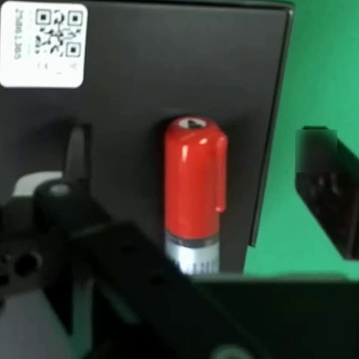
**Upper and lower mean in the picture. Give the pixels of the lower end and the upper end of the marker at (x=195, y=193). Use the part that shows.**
(x=189, y=273) and (x=201, y=117)

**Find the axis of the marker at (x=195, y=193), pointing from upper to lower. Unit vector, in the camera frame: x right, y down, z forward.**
[-0.07, 0.93, 0.37]

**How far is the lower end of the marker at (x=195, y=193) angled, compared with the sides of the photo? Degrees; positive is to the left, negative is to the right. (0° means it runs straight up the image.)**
4

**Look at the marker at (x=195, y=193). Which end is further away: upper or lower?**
the lower end

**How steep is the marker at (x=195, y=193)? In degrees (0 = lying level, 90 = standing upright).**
3°

